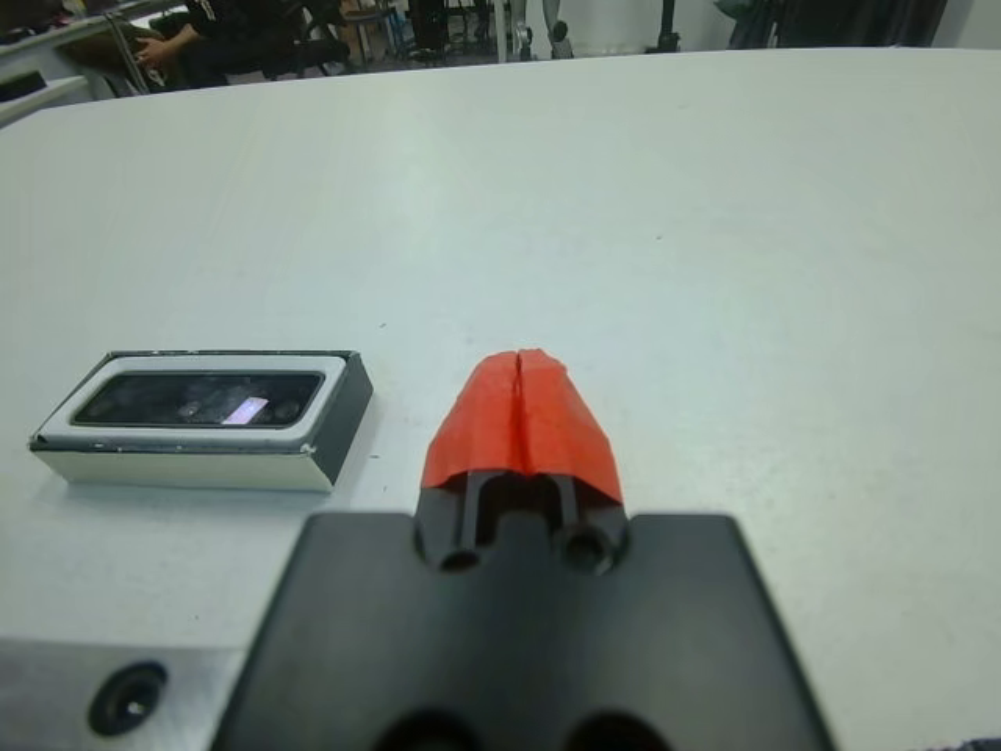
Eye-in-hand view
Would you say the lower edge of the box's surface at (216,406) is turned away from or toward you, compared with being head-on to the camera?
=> toward
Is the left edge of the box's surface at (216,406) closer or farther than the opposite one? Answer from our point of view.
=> farther
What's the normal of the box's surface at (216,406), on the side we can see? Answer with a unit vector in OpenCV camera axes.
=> (-0.10, -0.73, -0.68)
